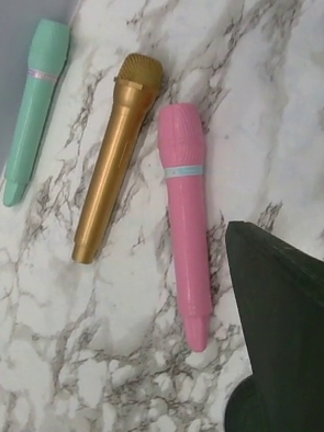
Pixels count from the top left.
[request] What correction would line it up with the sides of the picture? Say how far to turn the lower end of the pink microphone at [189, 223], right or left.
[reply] Turn it left by 4 degrees
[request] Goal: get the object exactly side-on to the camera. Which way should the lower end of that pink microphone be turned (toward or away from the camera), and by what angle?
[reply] Turn it toward the camera by 6 degrees
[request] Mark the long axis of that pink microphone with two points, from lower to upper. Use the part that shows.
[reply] [197, 351] and [180, 103]
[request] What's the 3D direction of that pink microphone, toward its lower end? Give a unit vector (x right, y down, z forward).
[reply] (0.06, 1.00, 0.07)
